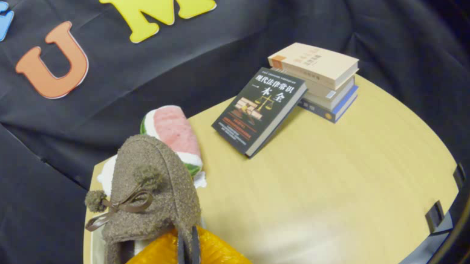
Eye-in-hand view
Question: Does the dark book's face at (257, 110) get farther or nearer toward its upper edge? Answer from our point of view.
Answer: Farther

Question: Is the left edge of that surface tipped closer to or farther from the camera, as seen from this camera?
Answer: Farther from the camera

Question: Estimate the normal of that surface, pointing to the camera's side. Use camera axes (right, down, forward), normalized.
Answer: x=-0.52, y=-0.39, z=-0.76

